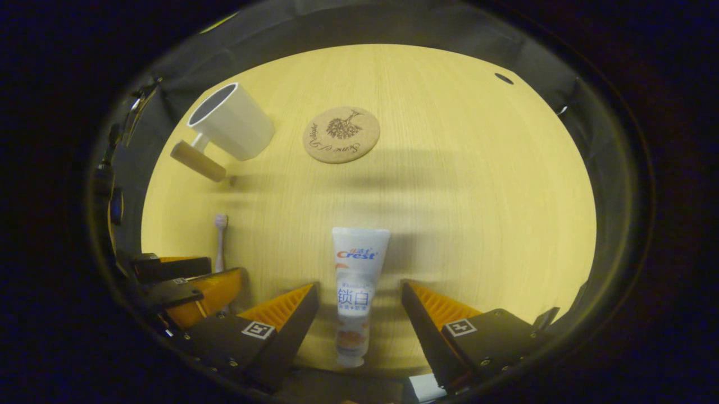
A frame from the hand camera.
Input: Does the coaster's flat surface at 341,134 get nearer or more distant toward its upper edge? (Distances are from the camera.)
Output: More distant.
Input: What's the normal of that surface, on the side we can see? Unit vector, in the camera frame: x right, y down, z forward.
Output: (-0.07, -0.26, -0.96)
